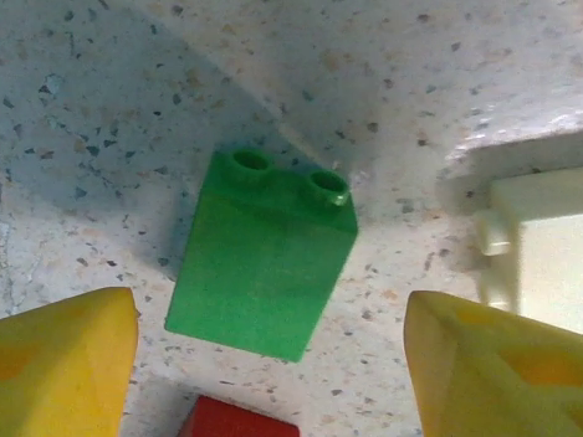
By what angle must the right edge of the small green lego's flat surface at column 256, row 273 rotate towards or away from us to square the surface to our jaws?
Turn it 3° away from us.
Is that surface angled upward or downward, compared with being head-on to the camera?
Downward.
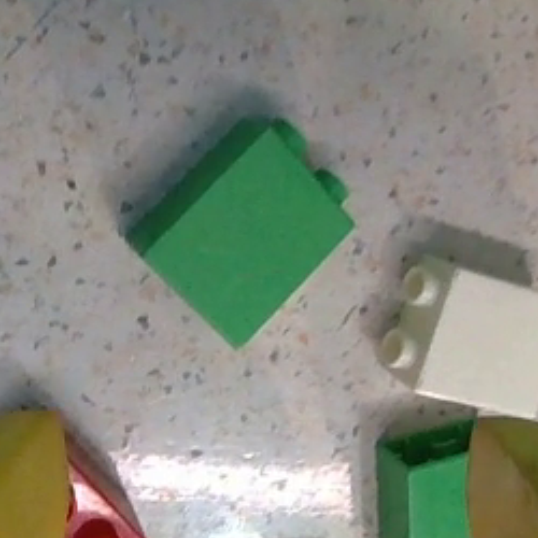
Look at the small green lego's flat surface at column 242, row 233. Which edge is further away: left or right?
The right edge.
